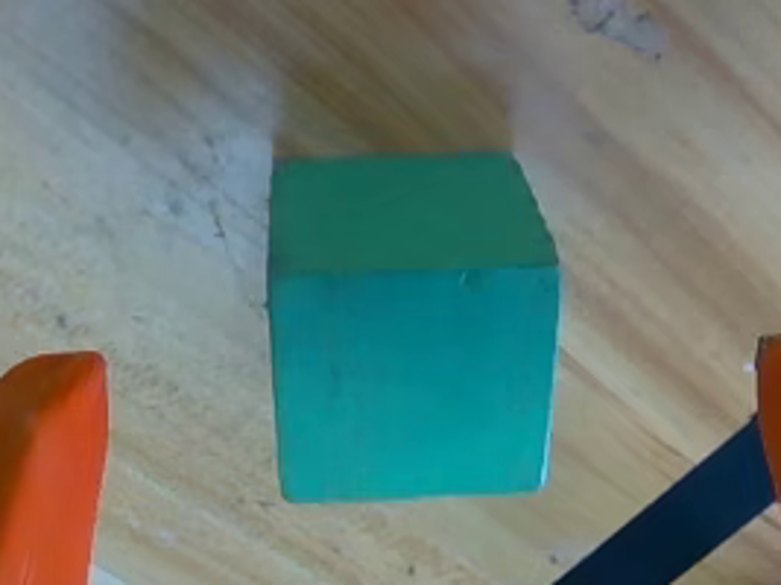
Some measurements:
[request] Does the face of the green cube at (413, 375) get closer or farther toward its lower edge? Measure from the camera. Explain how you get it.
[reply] Normal (right, down, forward): (0.06, 0.47, -0.88)
Result: farther
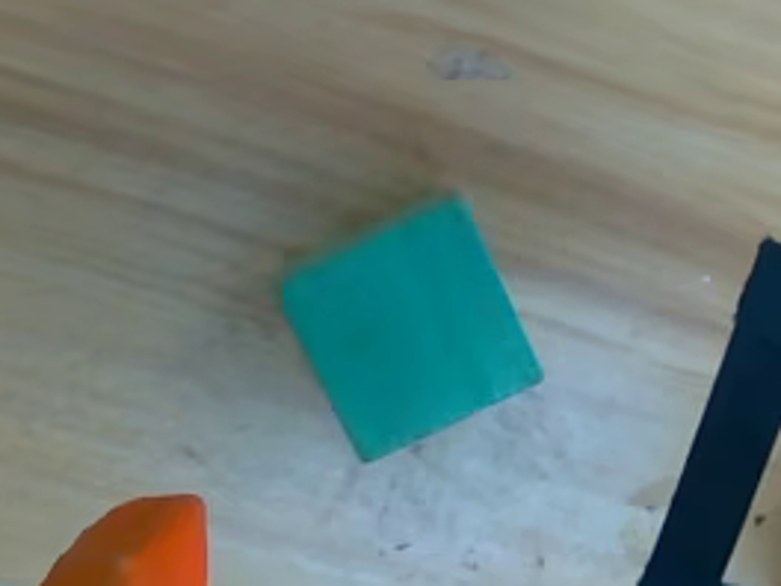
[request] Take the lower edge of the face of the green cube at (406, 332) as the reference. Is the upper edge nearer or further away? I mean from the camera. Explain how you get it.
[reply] Normal (right, down, forward): (0.02, 0.12, -0.99)
Result: nearer
